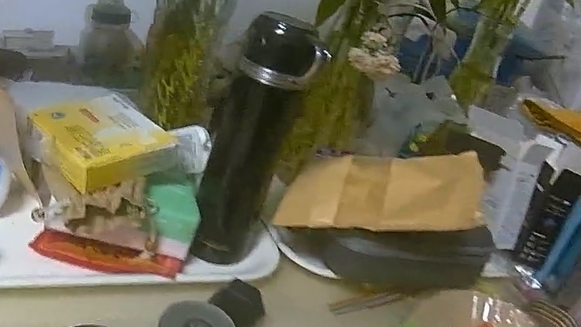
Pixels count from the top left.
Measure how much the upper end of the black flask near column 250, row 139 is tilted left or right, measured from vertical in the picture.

Right by 18°

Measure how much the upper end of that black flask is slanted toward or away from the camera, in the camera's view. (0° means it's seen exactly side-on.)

Toward by 25°

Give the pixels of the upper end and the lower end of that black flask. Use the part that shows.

column 289, row 17 and column 212, row 262

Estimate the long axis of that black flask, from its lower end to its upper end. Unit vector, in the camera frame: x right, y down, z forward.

(0.31, -0.86, -0.41)

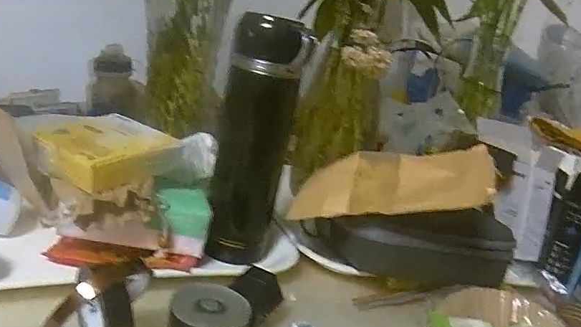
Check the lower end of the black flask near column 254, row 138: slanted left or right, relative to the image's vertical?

Left

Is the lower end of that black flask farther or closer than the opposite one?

Farther

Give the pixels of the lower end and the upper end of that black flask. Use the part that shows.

column 231, row 263 and column 275, row 16

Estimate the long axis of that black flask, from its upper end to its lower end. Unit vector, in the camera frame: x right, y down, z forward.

(-0.22, 0.93, 0.31)

